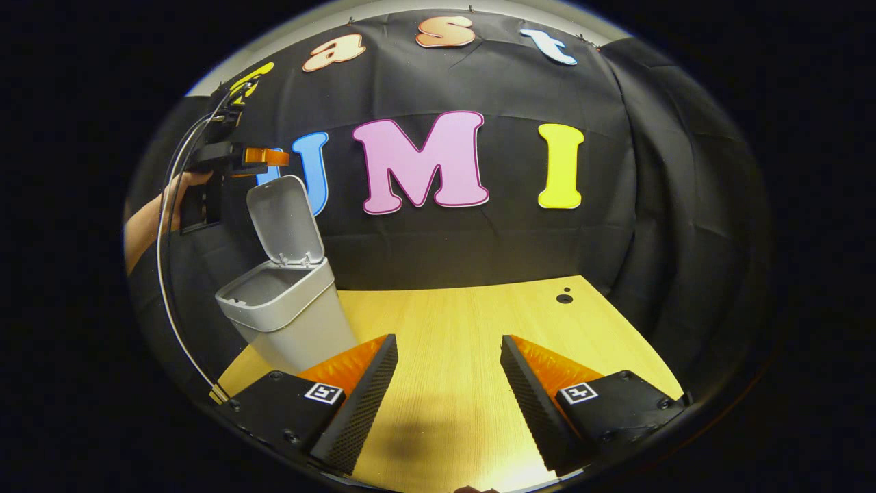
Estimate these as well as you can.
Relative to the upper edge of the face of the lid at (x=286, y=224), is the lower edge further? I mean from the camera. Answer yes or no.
yes
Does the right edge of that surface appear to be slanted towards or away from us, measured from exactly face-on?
towards
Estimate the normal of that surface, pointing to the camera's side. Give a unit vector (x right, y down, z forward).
x=-0.08, y=0.44, z=-0.89
